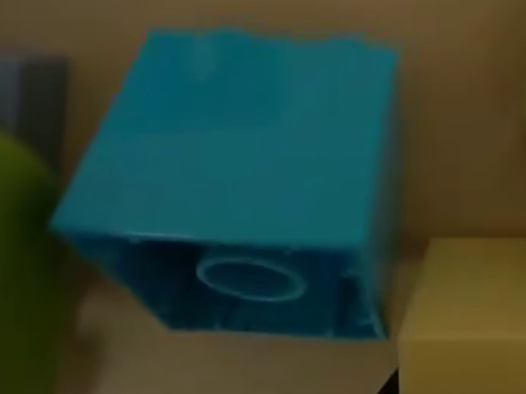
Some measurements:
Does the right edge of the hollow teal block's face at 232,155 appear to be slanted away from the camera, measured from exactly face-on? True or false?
False.
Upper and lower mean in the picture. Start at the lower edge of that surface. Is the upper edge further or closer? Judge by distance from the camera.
Further.
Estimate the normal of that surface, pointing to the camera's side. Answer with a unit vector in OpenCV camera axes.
x=-0.21, y=-0.45, z=-0.87
